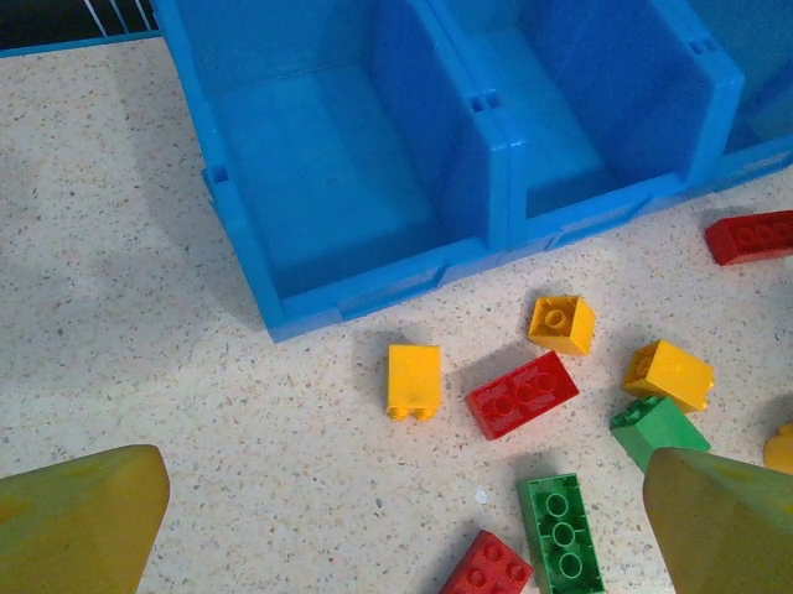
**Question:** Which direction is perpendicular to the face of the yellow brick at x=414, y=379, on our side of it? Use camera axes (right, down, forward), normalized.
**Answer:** [0.07, -0.33, -0.94]

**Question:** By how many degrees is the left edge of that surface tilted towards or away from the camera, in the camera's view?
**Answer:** 6° towards

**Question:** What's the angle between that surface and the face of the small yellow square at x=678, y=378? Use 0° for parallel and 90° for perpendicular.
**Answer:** 0°

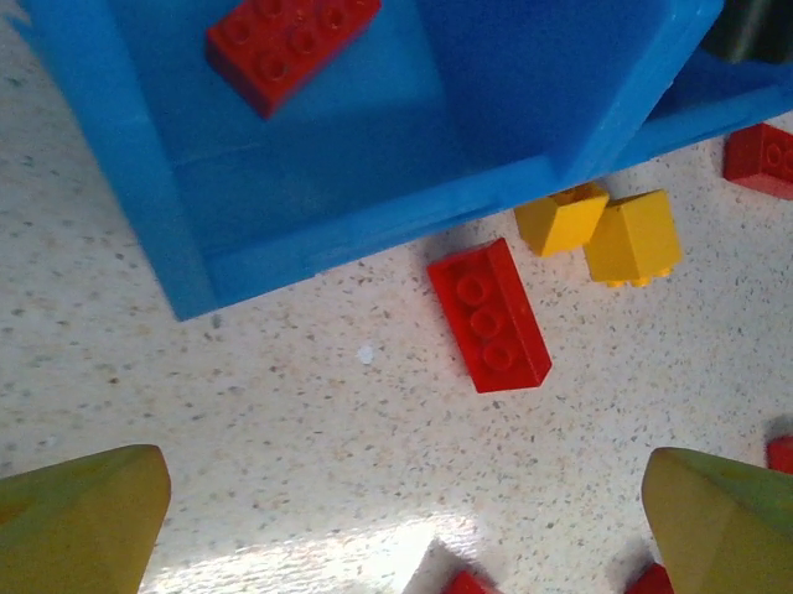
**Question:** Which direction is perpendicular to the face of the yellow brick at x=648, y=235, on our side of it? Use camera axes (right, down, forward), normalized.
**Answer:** [0.34, -0.02, -0.94]

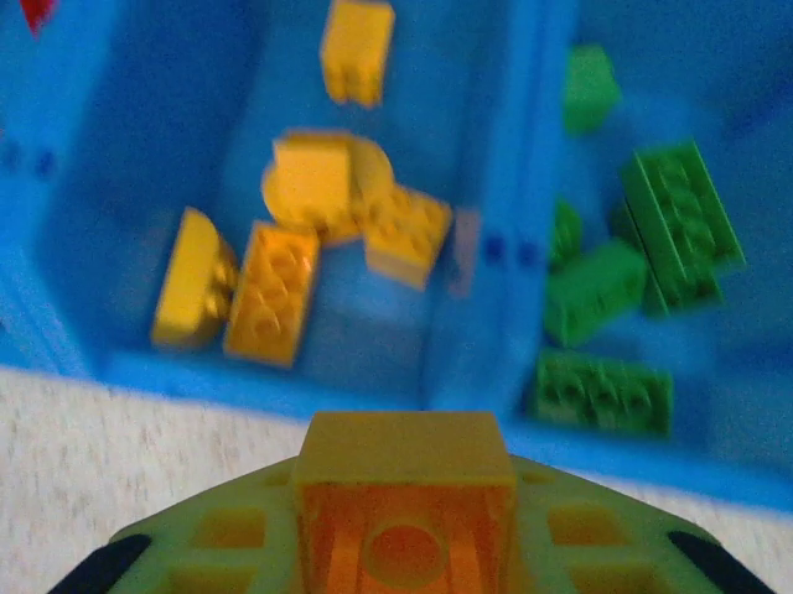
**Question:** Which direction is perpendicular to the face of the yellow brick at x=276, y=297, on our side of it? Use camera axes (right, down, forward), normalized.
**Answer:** [0.14, -0.23, -0.96]

